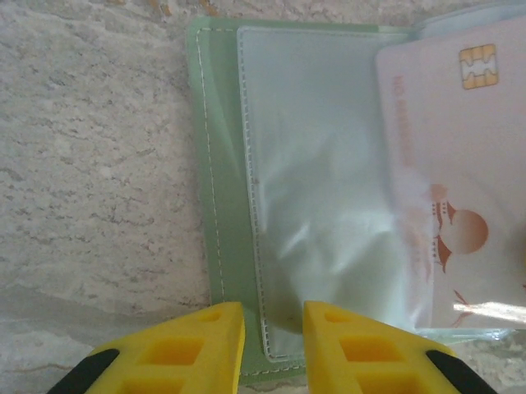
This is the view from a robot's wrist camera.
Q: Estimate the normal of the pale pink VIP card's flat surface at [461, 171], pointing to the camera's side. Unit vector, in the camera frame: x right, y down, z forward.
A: x=-0.36, y=0.07, z=-0.93
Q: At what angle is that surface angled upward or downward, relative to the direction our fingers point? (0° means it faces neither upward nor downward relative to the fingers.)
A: 21° up
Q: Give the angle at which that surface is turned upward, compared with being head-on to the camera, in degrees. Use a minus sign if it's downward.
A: 0
